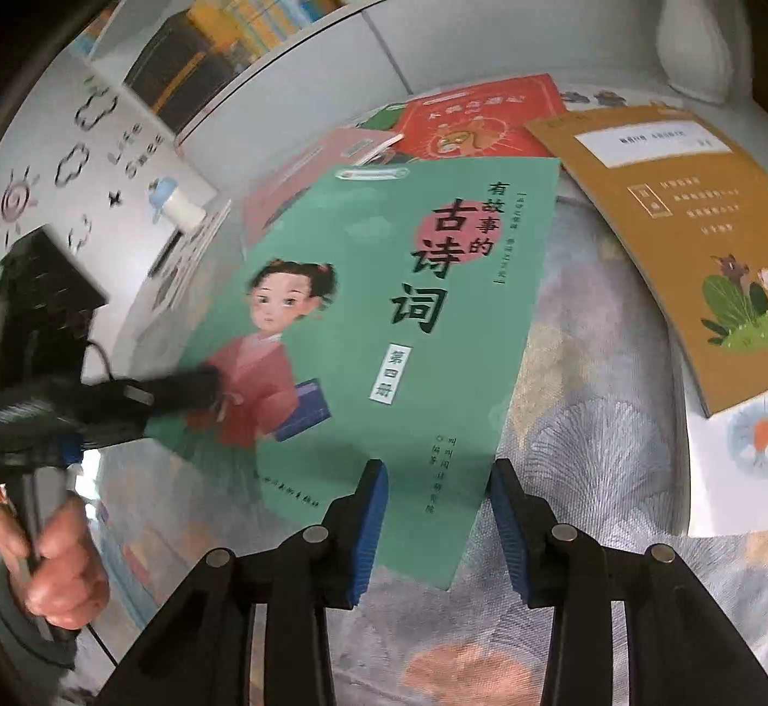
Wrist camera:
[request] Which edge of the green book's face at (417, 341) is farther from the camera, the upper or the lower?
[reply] upper
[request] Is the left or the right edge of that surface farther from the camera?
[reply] left
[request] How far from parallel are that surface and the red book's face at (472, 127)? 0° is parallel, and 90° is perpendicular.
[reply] 6 degrees
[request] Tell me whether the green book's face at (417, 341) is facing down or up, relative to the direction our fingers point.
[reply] up
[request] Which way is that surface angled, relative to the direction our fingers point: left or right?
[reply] left
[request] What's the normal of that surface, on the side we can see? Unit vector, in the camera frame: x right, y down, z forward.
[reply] [-0.43, -0.39, -0.81]
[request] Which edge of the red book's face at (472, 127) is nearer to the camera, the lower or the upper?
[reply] lower
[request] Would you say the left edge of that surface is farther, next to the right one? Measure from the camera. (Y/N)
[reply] Y
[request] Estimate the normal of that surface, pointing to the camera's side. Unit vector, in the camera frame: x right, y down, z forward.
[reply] [-0.50, -0.44, -0.75]
